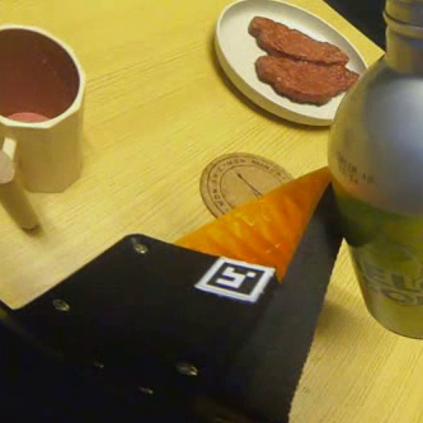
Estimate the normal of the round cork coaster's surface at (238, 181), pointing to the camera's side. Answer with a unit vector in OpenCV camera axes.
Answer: x=0.12, y=-0.41, z=-0.90
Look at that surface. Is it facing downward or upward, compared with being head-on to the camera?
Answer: up
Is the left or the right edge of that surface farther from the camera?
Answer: right
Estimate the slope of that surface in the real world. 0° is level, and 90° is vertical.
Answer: 2 deg
